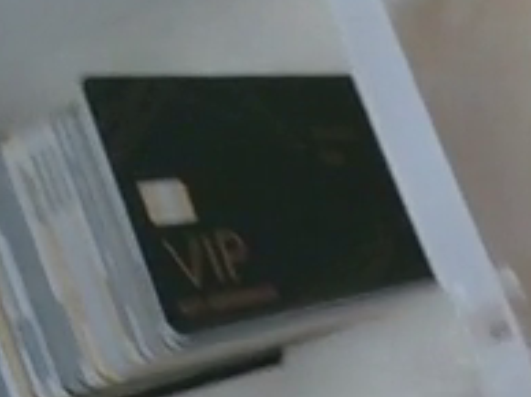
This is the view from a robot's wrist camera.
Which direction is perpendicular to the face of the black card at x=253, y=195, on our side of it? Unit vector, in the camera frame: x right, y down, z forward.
[0.61, -0.39, -0.69]
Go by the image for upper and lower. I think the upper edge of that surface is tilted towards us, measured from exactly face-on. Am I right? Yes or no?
no
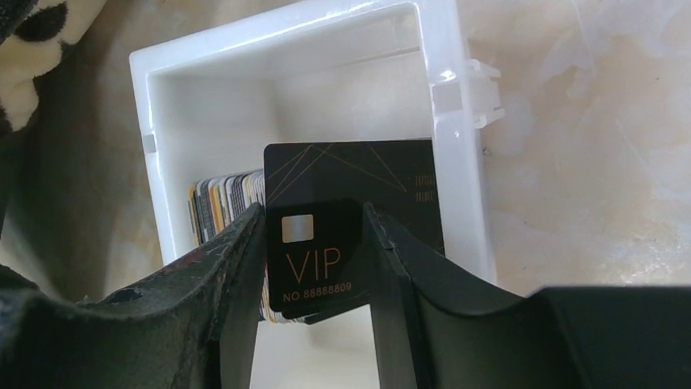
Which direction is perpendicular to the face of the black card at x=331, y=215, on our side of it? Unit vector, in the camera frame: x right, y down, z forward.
[0.40, -0.04, -0.92]
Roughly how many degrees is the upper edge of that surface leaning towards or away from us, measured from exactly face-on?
0 deg
